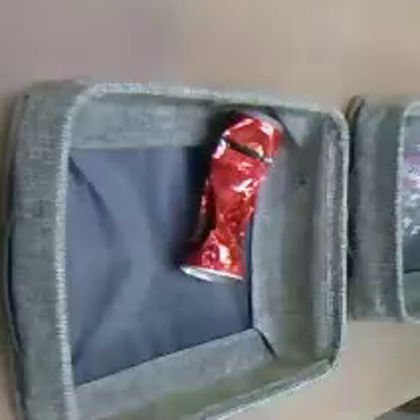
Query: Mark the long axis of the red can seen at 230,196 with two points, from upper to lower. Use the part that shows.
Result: 255,112 and 210,281
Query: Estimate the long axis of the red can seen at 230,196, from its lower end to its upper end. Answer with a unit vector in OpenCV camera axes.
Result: x=0.24, y=-0.97, z=0.10
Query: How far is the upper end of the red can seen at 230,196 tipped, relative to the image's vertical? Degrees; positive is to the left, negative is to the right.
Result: -15
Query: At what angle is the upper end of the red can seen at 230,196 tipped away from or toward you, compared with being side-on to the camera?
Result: away from me by 7°
